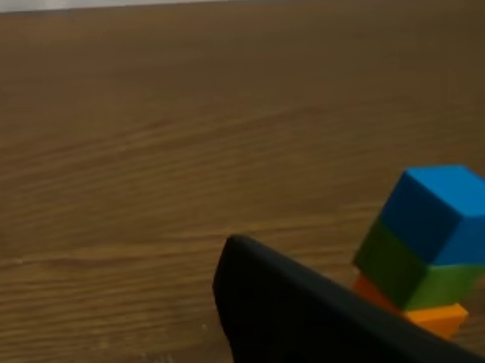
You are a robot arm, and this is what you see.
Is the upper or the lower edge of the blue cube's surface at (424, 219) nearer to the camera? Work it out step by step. Normal (right, down, forward): [-0.83, 0.09, -0.55]
Result: Upper
